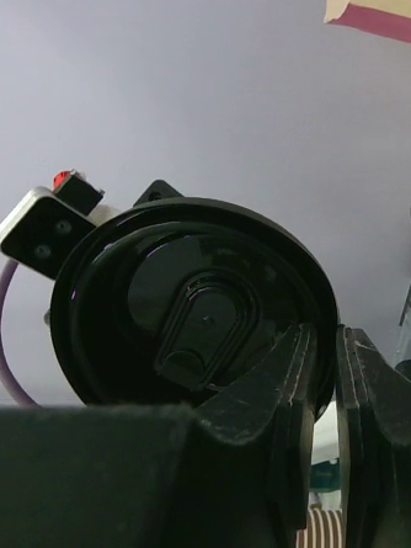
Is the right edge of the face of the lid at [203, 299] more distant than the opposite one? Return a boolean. false
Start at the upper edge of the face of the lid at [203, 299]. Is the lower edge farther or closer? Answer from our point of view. farther
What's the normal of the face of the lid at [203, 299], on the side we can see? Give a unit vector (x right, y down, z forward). (-0.33, 0.39, -0.86)
